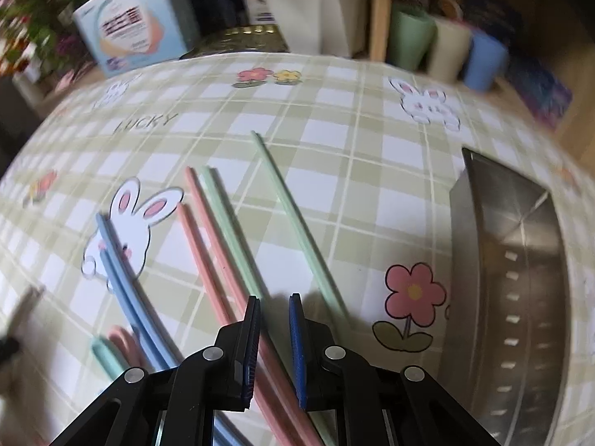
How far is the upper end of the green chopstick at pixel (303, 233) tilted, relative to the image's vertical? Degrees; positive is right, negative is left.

-25

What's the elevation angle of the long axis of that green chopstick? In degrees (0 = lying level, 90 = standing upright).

0 degrees

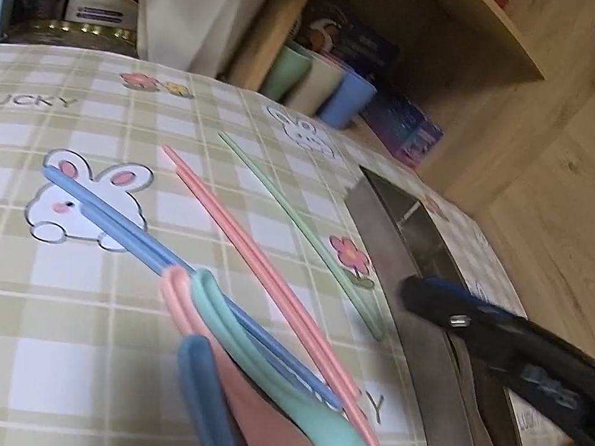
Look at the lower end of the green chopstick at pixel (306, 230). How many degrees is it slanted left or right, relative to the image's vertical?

38 degrees right

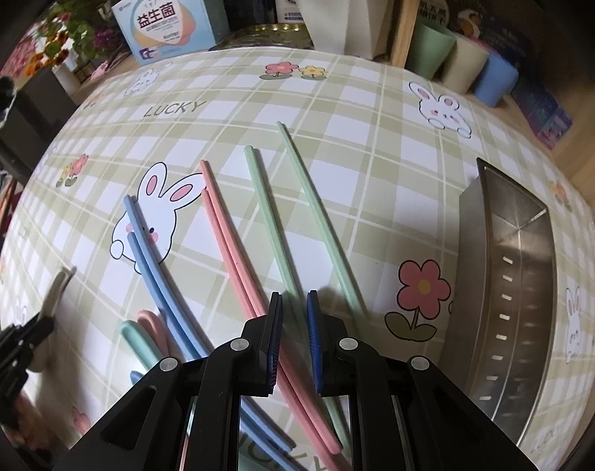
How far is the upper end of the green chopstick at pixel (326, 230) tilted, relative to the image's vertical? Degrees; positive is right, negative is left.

-22

